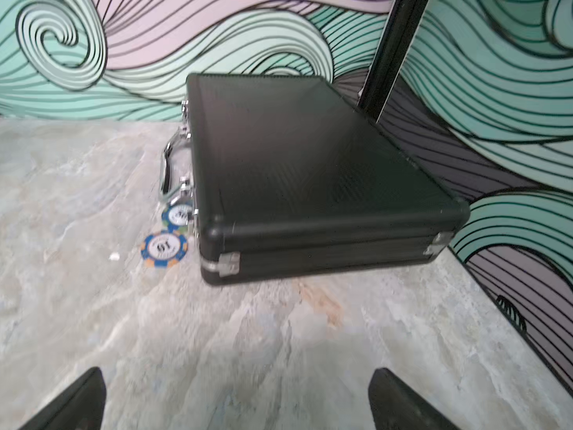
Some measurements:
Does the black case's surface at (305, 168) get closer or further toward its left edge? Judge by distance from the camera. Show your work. Normal (right, down, forward): x=0.20, y=-0.75, z=-0.63
Result: closer
